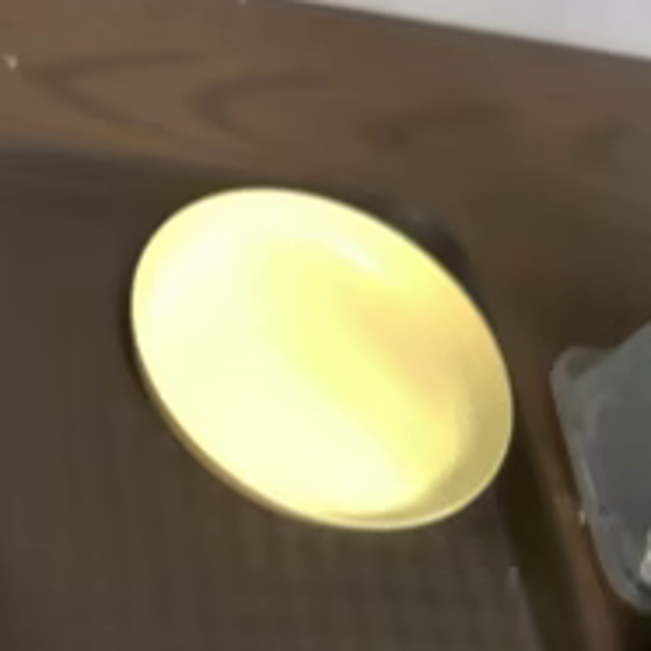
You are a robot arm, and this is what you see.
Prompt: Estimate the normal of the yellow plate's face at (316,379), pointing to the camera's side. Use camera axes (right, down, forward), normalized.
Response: (0.46, -0.54, -0.70)

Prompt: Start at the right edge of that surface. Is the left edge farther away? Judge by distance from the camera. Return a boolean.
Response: False

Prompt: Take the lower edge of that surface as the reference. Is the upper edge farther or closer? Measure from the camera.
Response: Farther

